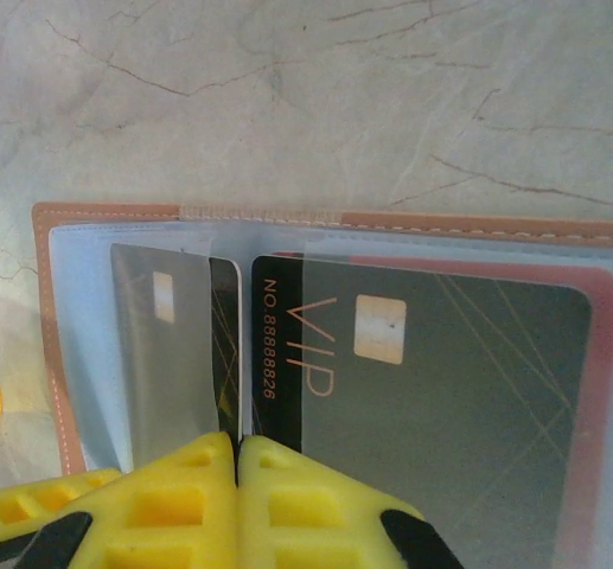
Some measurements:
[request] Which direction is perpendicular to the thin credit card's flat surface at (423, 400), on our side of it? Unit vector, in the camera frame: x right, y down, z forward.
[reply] (-0.46, 0.19, -0.87)
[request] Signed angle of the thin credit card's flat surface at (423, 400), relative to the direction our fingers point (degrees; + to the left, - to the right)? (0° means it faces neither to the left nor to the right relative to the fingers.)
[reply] 37
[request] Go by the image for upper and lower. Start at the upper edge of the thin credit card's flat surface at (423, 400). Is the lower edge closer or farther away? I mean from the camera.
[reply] farther away
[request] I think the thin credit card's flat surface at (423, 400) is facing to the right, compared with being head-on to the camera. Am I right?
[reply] no
